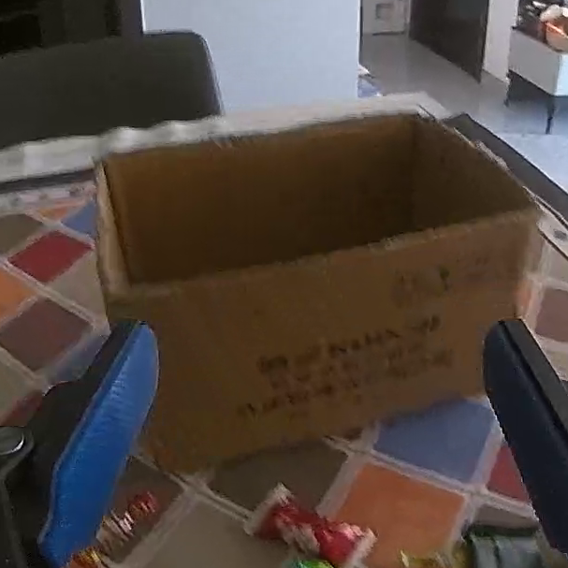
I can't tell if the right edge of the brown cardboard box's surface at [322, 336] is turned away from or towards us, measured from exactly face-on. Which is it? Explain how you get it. Normal (right, down, forward): [0.27, 0.63, -0.73]
Result: Away from us.
